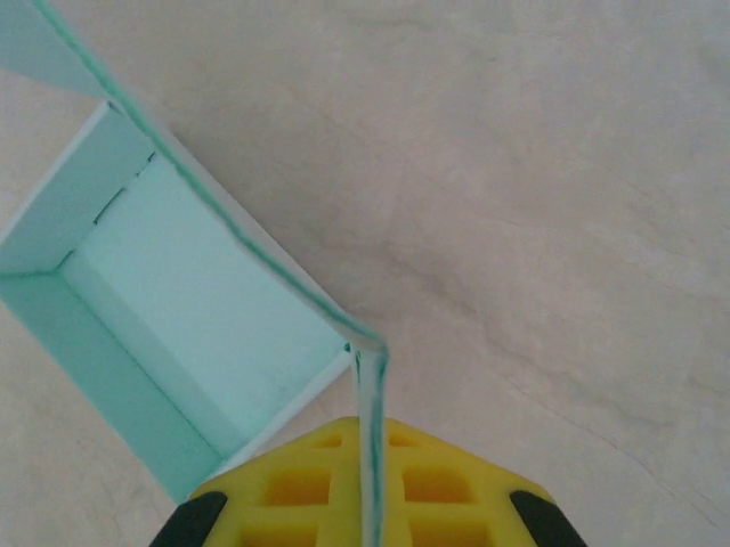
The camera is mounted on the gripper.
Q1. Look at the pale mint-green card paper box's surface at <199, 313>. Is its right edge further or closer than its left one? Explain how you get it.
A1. Normal (right, down, forward): (-0.13, 0.01, -0.99)
Result: Closer.

